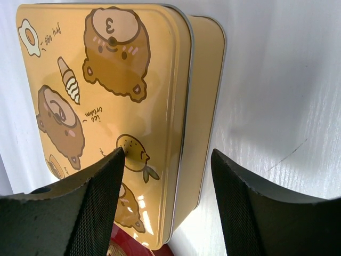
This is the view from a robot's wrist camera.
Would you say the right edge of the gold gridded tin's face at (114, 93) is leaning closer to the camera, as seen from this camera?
Yes.
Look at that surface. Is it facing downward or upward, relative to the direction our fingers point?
Upward.
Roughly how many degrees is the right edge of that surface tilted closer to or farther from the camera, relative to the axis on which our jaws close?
35 degrees closer to the camera.
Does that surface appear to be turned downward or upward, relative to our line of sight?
Downward.
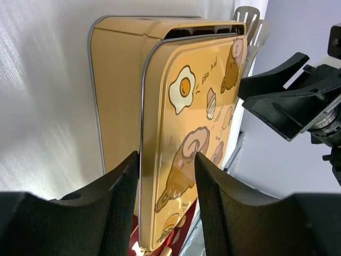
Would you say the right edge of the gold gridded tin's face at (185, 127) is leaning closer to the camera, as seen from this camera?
No.
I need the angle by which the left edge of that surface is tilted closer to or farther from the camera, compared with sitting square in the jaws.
56 degrees closer to the camera.
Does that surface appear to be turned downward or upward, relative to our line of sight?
Downward.
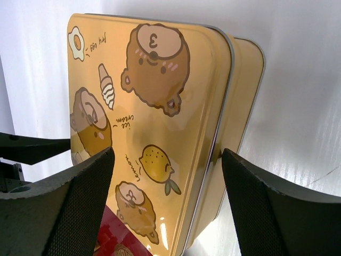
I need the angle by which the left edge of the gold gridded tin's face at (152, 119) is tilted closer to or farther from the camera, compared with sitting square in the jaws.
40 degrees farther from the camera.
